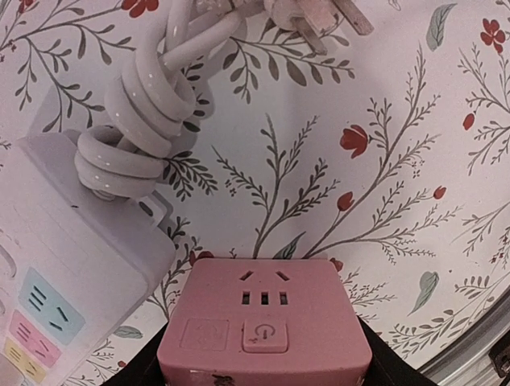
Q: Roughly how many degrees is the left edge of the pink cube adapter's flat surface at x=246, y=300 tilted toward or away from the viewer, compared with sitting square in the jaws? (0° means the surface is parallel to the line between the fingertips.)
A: 3 degrees toward the viewer
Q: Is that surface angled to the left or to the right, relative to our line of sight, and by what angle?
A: 1 degree to the right
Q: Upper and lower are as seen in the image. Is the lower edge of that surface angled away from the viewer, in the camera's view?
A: no
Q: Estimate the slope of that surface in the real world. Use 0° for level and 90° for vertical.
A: 89 degrees
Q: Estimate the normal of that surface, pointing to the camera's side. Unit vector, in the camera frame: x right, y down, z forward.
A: (0.03, -0.96, -0.29)
